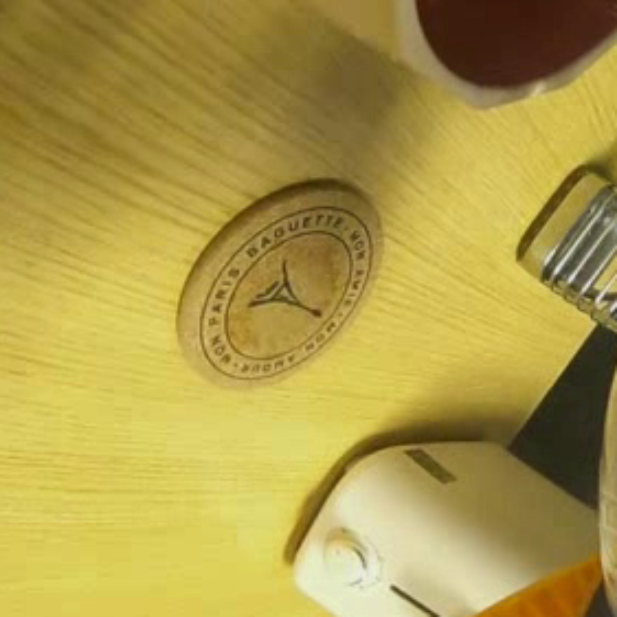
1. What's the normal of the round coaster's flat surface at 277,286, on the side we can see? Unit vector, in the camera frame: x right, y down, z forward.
x=0.61, y=0.46, z=-0.64
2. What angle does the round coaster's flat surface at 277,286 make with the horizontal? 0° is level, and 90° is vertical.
1°
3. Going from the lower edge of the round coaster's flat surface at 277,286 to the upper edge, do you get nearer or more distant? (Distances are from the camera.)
nearer
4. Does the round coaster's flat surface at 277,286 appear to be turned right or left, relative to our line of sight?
right
